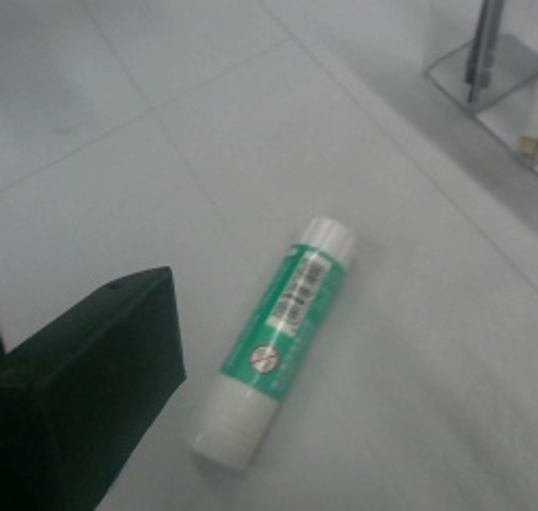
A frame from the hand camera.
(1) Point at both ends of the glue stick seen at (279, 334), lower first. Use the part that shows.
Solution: (211, 461) and (339, 221)
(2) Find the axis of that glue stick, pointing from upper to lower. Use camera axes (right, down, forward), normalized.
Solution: [-0.48, 0.84, -0.28]
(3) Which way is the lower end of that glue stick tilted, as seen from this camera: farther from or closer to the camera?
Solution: closer to the camera
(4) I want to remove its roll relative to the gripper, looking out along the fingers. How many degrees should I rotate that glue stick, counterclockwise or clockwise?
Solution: turn it counterclockwise by 30 degrees
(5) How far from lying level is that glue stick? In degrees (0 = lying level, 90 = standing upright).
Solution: 1 degree
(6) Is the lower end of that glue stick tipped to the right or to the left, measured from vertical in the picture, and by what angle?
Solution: to the left by 28 degrees
